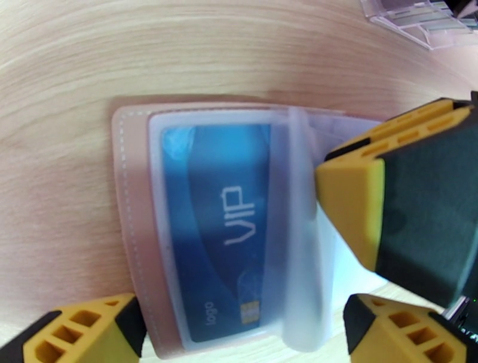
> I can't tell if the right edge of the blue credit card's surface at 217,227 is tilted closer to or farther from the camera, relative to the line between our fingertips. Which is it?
farther from the camera
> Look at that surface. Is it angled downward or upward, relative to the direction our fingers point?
upward
